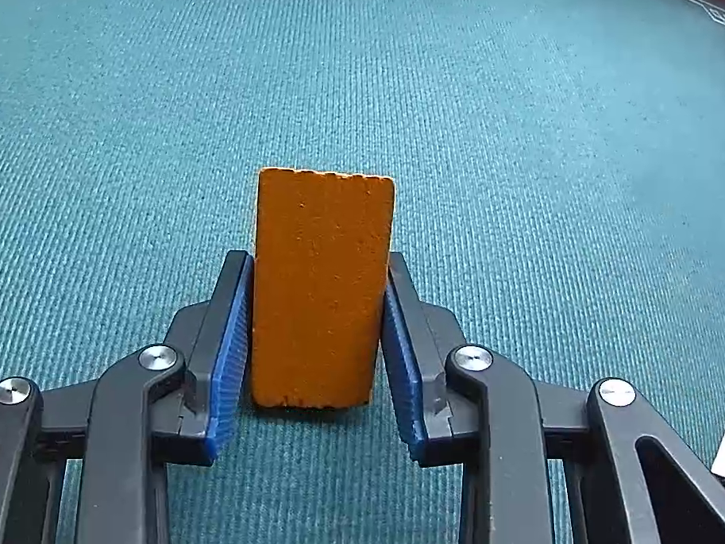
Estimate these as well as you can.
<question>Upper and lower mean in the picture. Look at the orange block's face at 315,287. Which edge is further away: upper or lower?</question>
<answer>the lower edge</answer>
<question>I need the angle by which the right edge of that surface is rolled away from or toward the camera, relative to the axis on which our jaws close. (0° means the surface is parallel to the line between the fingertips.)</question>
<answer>away from the camera by 1 degree</answer>
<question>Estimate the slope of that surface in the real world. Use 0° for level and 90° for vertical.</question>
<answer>44 degrees</answer>
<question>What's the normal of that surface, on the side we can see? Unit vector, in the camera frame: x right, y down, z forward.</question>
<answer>[0.13, 0.31, -0.94]</answer>
